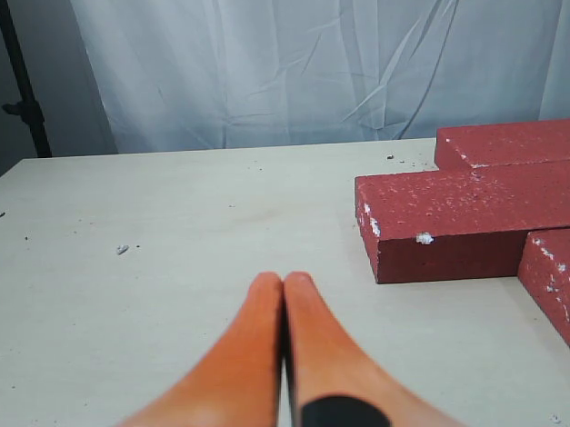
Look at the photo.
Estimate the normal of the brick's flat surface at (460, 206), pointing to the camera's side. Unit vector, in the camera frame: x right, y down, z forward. [-0.07, -0.84, -0.53]
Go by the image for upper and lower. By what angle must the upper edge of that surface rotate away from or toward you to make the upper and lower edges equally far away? Turn it toward me by 59°.
